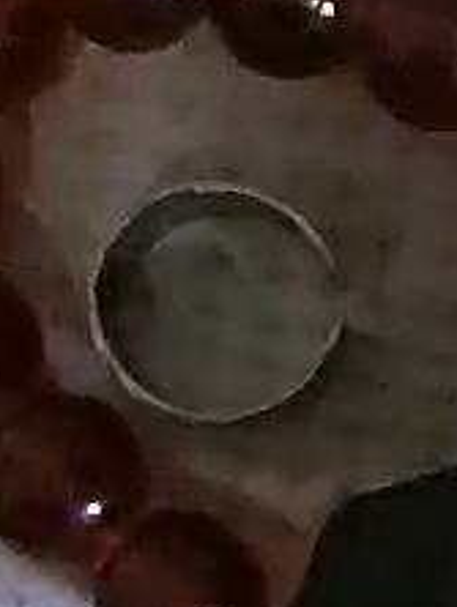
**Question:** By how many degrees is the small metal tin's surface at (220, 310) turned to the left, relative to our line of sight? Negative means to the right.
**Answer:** 17

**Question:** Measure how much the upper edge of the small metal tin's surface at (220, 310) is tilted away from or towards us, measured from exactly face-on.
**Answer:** 8 deg away.

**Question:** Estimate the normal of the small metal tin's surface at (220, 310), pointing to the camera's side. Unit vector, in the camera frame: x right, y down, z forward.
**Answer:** [-0.29, -0.13, -0.95]

